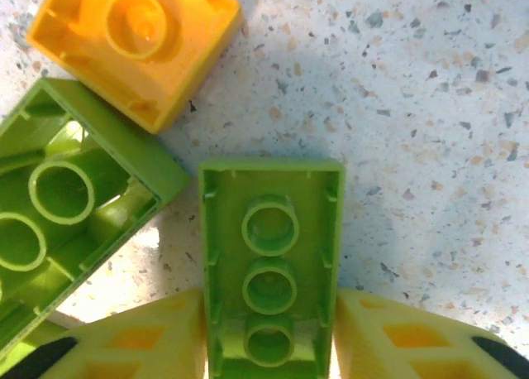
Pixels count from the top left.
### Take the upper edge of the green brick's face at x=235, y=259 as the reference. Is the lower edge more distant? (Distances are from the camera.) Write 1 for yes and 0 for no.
1

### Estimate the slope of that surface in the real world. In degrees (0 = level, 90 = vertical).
1°.

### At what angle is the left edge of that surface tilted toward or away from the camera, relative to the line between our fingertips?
Away from the camera by 1°.

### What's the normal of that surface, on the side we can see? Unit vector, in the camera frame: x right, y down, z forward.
x=-0.02, y=0.25, z=-0.97

